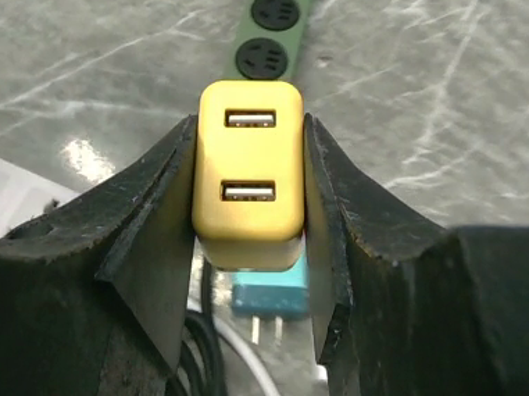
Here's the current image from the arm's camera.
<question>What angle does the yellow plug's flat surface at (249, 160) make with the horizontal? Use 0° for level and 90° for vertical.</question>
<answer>7 degrees</answer>
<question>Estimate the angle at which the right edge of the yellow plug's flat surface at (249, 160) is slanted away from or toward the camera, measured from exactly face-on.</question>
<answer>toward by 3 degrees</answer>
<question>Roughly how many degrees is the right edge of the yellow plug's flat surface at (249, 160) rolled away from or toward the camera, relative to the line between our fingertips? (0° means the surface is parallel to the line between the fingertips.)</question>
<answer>0 degrees</answer>
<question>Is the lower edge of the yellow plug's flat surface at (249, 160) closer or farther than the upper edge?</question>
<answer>closer</answer>
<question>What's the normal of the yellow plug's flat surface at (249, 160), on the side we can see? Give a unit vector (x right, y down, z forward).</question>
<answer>[-0.02, -0.24, -0.97]</answer>
